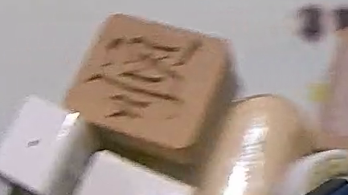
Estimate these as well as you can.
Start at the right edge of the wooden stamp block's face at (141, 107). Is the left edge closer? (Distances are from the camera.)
No.
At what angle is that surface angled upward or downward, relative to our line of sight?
34° upward.
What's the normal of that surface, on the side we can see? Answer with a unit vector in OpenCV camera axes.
(-0.22, -0.56, -0.80)
